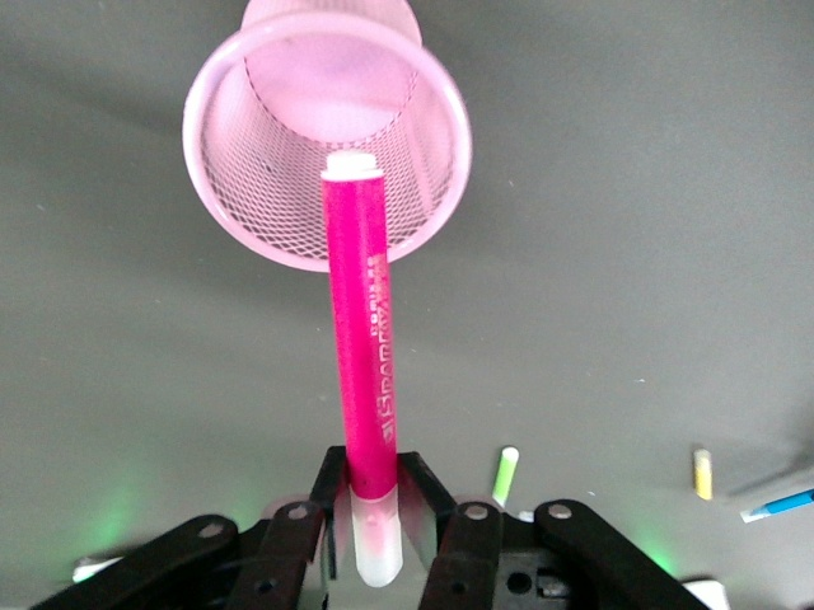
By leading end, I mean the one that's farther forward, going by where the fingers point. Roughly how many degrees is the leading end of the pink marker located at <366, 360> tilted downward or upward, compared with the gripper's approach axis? 70° down
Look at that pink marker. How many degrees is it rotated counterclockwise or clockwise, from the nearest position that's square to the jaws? 0°
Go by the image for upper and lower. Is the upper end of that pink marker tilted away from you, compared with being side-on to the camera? no
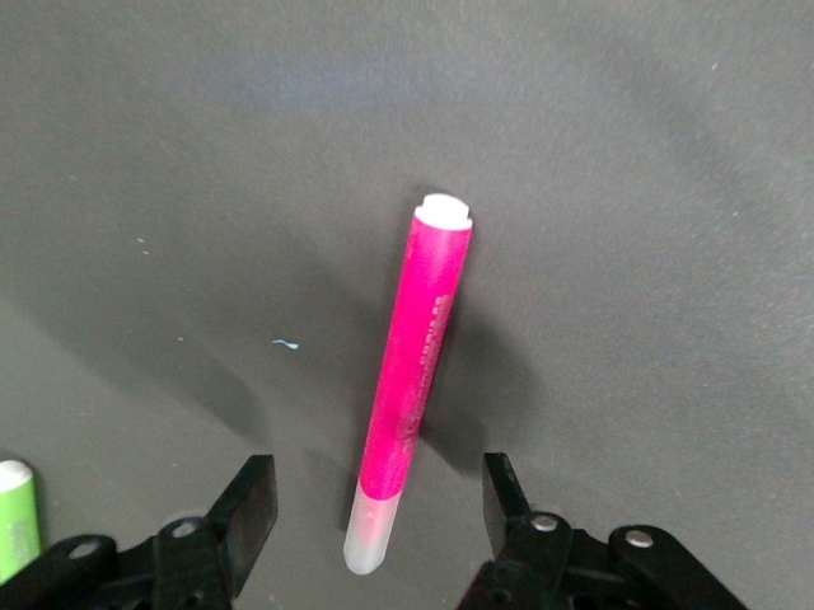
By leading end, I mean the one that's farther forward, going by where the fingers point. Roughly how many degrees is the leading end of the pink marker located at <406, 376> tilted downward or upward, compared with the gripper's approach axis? 70° down
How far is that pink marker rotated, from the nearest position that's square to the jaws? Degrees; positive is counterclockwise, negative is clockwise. -14
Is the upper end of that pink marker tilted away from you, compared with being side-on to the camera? no
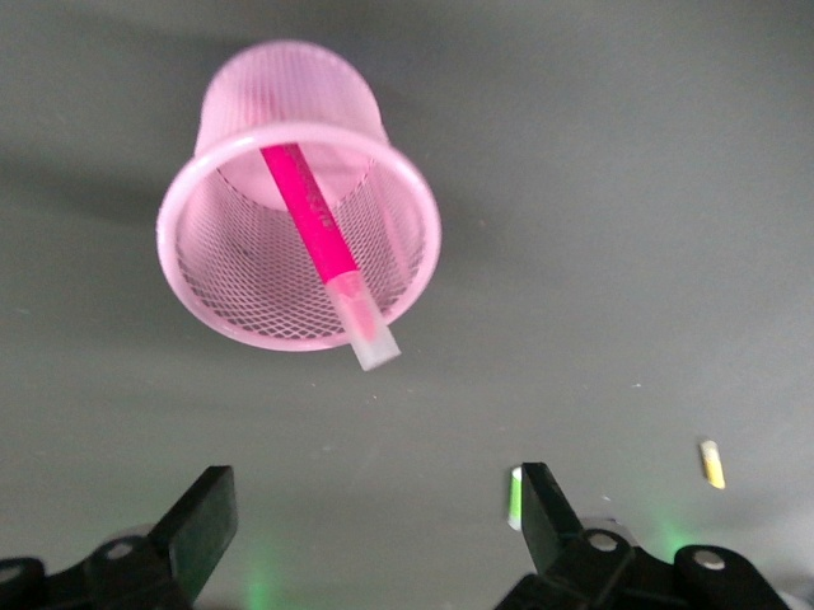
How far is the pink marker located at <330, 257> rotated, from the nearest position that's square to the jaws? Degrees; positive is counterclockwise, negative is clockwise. 24
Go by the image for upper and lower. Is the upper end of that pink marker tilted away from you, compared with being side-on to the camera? yes
